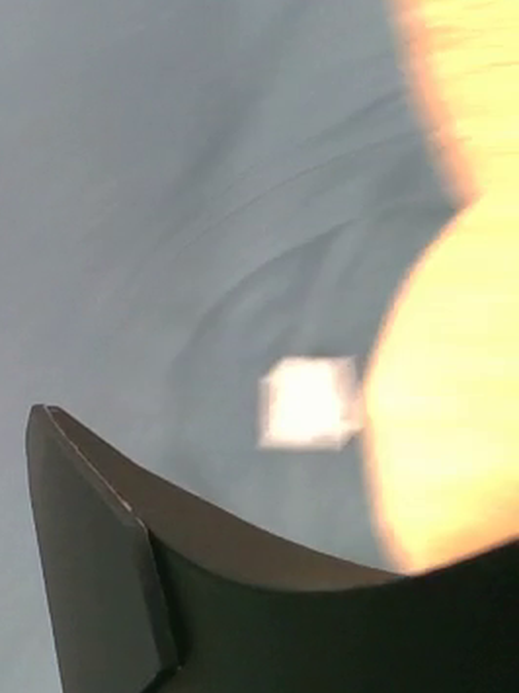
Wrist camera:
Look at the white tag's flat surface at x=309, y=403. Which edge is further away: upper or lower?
the lower edge

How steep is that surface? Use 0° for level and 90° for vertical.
1 degree

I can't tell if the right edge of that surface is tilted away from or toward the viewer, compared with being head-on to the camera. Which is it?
away from the viewer

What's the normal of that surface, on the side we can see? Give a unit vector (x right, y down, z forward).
[0.25, 0.18, -0.95]

